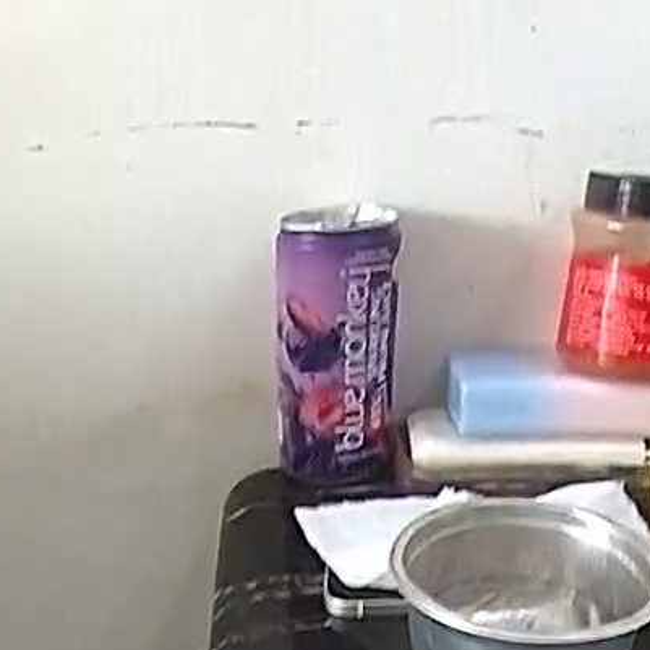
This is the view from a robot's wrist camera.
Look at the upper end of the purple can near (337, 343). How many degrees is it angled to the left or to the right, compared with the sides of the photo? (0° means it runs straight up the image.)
To the left by 2 deg.
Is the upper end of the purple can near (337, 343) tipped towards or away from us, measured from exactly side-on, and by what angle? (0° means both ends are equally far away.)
Towards us by 19 deg.
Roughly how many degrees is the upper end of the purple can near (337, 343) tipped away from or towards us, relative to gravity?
Away from us by 1 deg.
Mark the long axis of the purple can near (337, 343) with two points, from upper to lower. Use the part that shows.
(334, 205) and (343, 483)
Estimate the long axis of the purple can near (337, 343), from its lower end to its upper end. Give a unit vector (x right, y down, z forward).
[-0.06, -0.95, -0.30]
